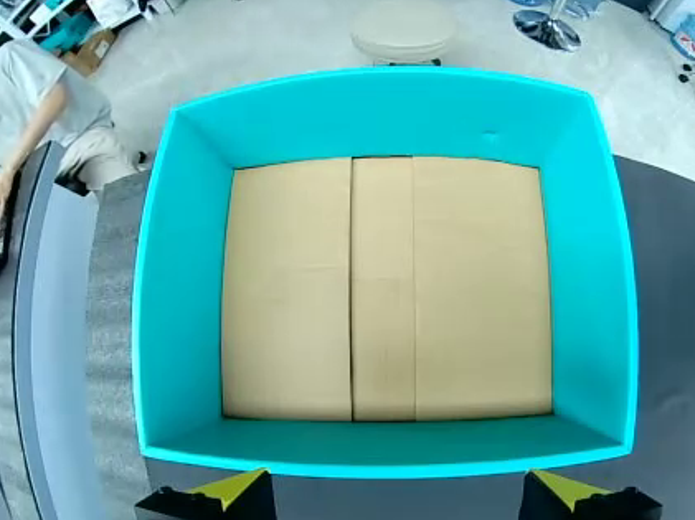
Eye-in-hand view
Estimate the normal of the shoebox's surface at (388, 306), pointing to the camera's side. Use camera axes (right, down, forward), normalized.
(-0.14, -0.24, -0.96)
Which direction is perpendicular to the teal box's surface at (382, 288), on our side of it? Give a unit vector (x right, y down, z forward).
(-0.14, -0.24, -0.96)
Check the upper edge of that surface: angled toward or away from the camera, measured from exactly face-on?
away from the camera
